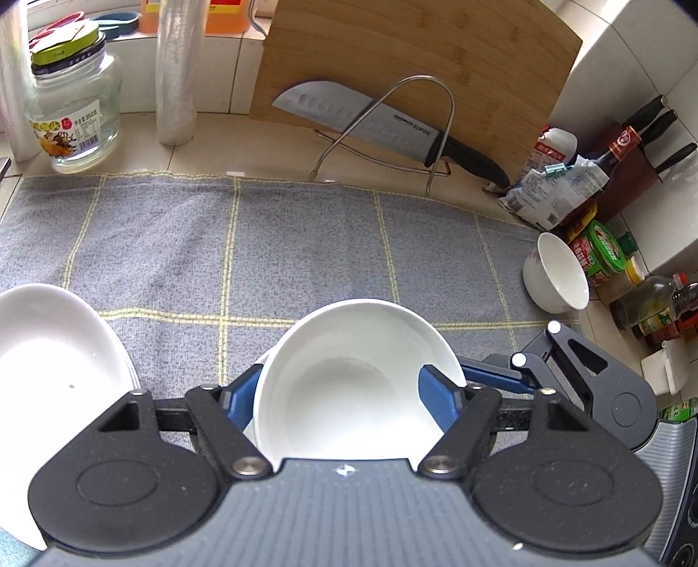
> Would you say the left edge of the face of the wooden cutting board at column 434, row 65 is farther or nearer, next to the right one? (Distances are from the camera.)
nearer
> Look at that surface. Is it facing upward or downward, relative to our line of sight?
down
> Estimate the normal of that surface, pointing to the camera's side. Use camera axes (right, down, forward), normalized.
x=0.24, y=0.69, z=-0.68
